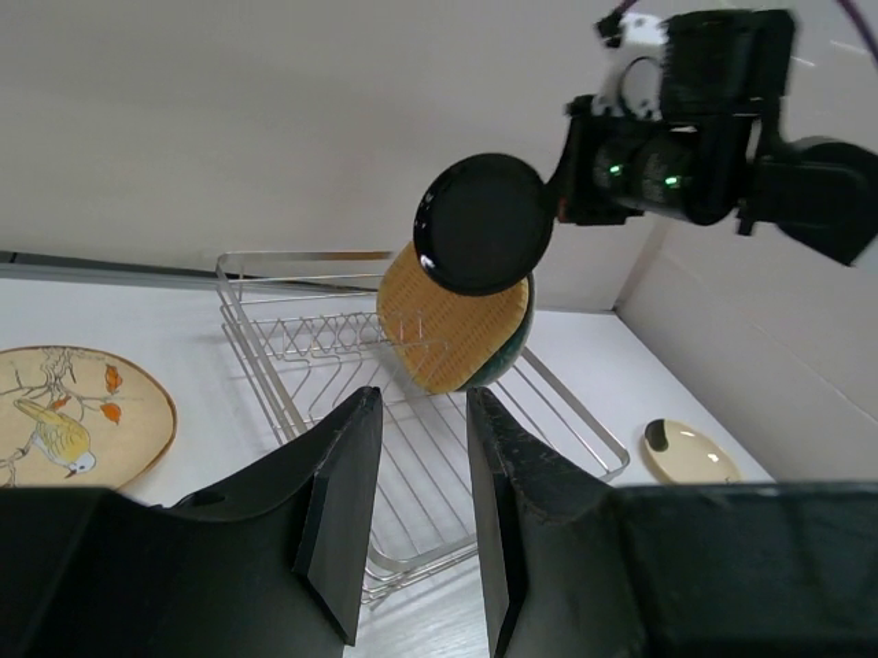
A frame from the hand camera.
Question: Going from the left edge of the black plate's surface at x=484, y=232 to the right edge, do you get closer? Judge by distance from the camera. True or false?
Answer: true

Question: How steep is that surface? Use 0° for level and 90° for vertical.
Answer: 61 degrees

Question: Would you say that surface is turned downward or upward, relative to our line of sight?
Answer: up

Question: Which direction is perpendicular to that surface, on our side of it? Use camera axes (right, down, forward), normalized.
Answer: [-0.35, -0.14, -0.93]

